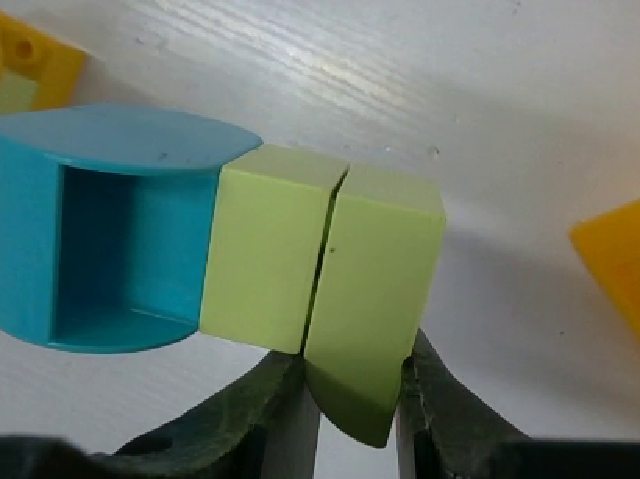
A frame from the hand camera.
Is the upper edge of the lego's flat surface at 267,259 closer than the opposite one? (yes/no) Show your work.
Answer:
Normal (right, down, forward): x=-0.08, y=0.26, z=-0.96
Result: yes
